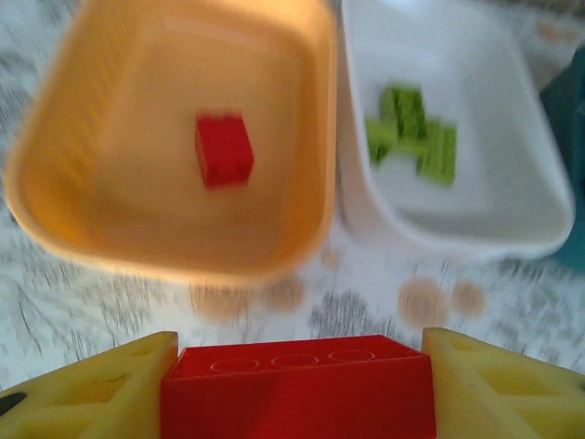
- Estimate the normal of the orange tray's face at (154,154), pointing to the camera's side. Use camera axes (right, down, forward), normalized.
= [0.22, -0.37, -0.90]
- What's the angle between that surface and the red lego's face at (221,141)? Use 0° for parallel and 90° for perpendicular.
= 1 degree
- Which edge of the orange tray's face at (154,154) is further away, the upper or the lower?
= Upper
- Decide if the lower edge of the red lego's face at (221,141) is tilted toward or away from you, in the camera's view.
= Toward
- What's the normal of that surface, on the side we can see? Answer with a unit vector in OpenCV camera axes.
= [0.22, -0.36, -0.91]
